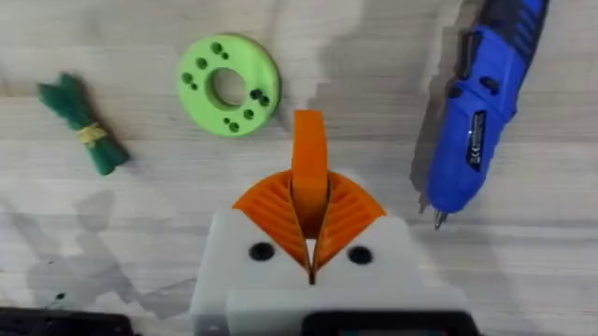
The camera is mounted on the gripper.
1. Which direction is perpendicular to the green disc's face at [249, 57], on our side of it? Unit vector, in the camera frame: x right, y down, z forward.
(-0.11, 0.42, -0.90)
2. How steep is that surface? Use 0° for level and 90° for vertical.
1 deg
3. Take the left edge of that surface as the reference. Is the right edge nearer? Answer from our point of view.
Yes
